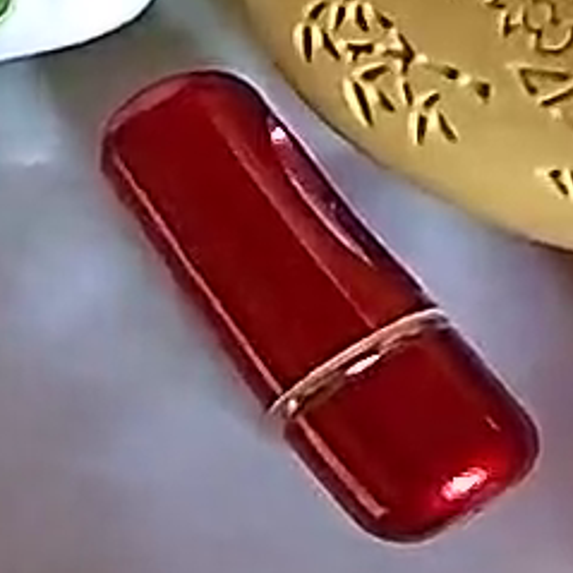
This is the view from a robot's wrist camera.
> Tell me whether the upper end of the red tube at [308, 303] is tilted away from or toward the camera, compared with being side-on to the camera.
Away.
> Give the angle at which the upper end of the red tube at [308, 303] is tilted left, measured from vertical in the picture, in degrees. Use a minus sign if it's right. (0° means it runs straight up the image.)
38
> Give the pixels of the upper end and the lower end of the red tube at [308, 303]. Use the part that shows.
[149, 86] and [478, 508]
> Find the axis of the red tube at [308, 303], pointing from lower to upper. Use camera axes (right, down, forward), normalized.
x=-0.54, y=-0.80, z=0.26
